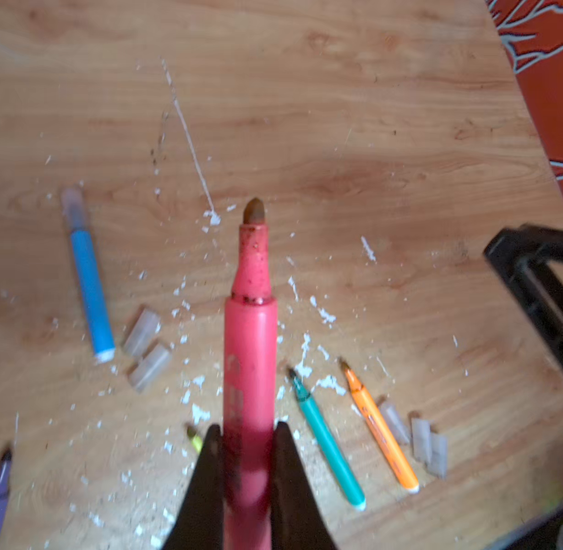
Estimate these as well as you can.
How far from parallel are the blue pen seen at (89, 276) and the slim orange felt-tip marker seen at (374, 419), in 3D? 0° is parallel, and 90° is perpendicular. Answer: 12°
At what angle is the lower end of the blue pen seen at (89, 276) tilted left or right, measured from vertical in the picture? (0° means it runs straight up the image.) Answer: 12° right
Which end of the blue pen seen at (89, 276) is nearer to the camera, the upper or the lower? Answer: The lower end
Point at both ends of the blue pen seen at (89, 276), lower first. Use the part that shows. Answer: (107, 361) and (69, 188)
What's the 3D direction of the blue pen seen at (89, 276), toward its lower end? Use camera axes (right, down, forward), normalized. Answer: (0.33, 0.94, -0.12)
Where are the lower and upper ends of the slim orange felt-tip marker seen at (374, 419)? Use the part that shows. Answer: (415, 493) and (341, 359)
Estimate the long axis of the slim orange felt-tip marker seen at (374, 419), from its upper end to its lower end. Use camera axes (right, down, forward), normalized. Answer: (0.50, 0.87, -0.02)
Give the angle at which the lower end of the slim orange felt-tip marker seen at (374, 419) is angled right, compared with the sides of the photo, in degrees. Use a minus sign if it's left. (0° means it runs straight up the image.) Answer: 29
